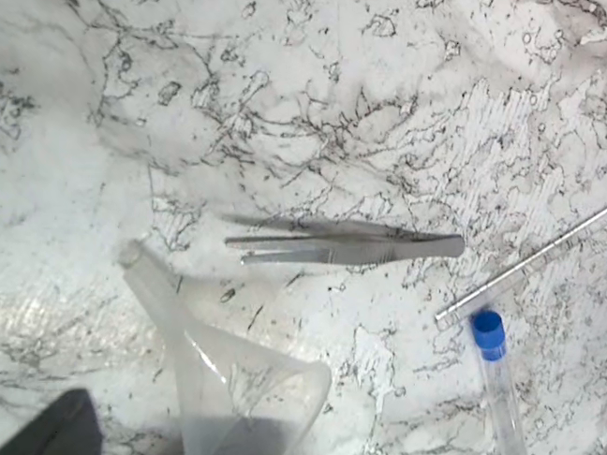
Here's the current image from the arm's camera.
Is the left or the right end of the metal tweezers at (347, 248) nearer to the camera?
the left end
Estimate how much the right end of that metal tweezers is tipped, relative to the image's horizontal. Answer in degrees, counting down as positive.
-1
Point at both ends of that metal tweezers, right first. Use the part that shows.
(465, 245) and (225, 251)
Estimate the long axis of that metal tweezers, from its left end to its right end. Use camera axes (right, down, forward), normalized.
[0.92, 0.01, 0.38]
